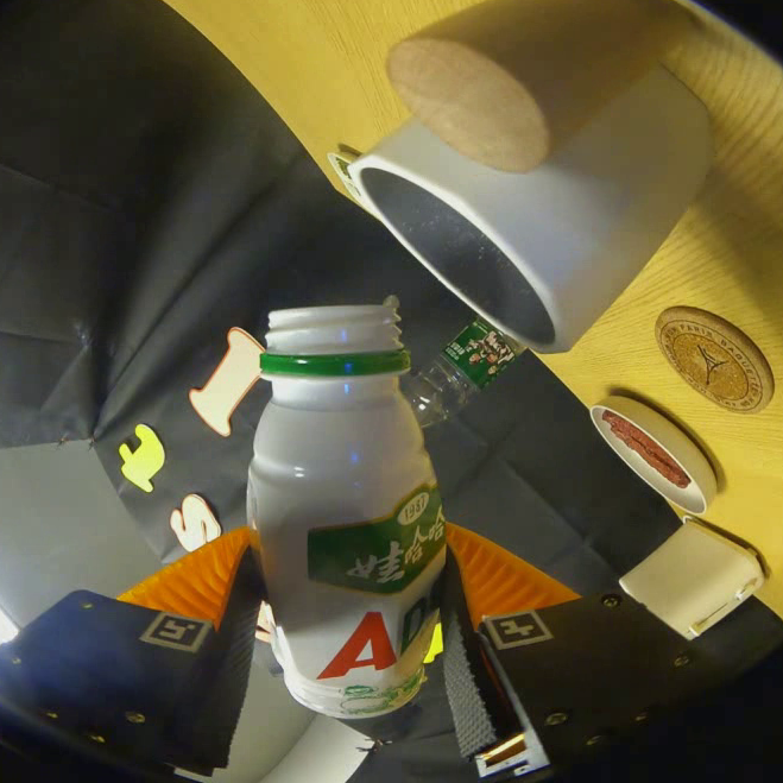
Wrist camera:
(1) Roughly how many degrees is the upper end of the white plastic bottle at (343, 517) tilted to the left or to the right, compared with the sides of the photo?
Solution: left by 3 degrees
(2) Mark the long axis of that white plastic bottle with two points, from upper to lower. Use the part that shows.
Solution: (334, 306) and (356, 718)
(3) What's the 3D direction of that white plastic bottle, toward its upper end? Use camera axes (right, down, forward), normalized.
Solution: x=-0.04, y=-1.00, z=0.00
